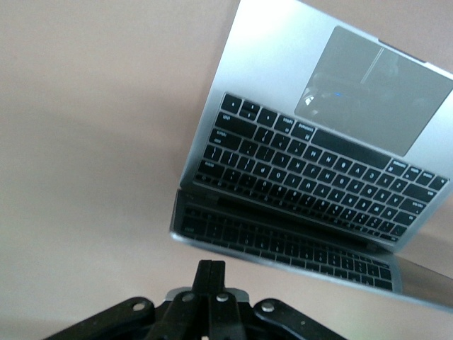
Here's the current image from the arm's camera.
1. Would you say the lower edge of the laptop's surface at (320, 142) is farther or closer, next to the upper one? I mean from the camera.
farther
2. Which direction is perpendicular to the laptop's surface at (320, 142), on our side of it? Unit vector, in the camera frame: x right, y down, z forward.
x=0.01, y=0.45, z=-0.89
